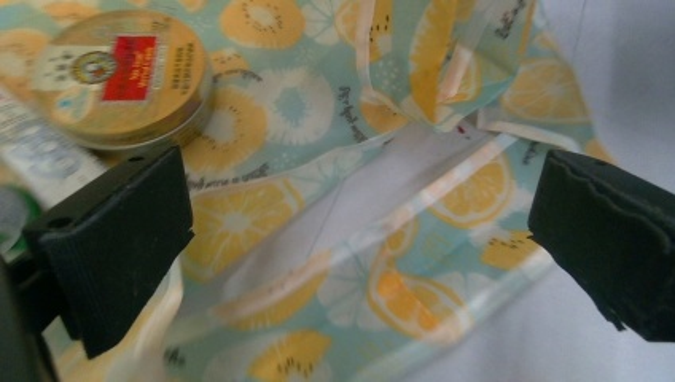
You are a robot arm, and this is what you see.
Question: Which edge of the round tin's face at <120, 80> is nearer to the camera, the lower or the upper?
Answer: The lower edge

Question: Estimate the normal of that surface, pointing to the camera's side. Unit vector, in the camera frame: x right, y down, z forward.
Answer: x=0.10, y=-0.40, z=-0.91

